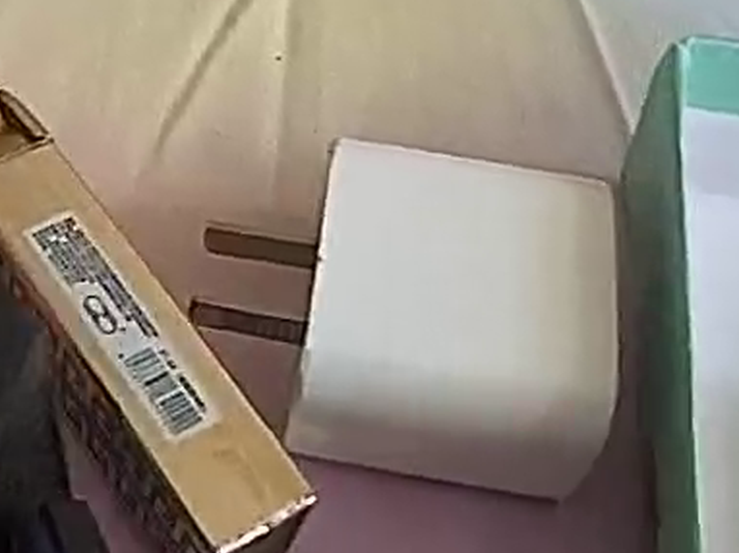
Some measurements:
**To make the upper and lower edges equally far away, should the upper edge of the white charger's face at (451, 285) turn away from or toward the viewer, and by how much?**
turn it 33 degrees toward the viewer

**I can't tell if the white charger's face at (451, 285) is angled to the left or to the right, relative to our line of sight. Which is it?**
right

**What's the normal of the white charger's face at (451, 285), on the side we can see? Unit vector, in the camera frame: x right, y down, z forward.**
[0.17, -0.54, -0.83]

